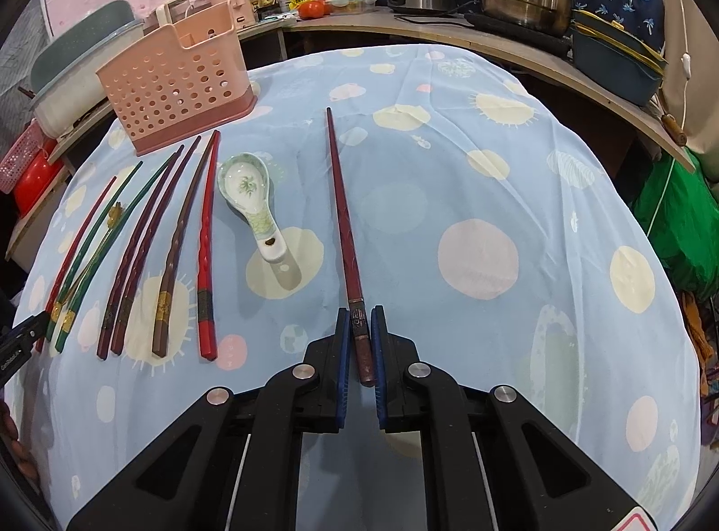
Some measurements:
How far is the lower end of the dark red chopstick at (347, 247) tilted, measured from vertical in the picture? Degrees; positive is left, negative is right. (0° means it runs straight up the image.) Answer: -8
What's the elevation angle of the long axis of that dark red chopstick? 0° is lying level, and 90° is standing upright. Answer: 2°
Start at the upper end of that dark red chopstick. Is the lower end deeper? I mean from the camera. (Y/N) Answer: N
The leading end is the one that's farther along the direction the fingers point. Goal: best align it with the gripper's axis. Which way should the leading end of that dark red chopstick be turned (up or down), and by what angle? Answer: Turn it 38° down
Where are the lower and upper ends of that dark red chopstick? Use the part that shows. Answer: (369, 387) and (328, 107)
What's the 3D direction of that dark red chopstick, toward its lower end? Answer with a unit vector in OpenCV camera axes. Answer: x=0.14, y=0.82, z=-0.55
